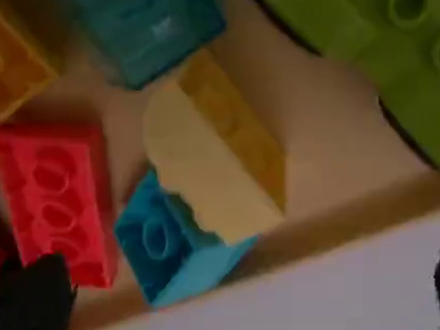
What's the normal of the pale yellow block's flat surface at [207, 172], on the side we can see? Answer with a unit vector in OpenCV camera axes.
x=-0.12, y=0.53, z=-0.84
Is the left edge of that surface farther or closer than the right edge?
farther
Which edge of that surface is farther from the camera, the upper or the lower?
the lower edge
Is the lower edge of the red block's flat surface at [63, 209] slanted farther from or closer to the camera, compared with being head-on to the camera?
farther from the camera
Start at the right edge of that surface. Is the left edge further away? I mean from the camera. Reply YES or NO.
YES
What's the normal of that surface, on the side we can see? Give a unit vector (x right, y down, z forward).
x=-0.08, y=0.54, z=-0.84
